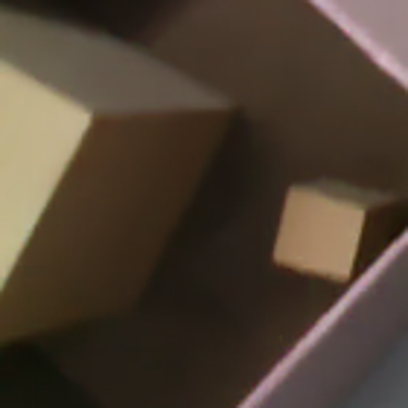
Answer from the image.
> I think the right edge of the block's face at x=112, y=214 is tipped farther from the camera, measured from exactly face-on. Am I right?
Yes
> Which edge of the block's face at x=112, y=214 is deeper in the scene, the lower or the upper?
The lower edge
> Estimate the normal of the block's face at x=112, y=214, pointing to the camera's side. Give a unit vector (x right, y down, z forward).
x=0.78, y=0.49, z=-0.39
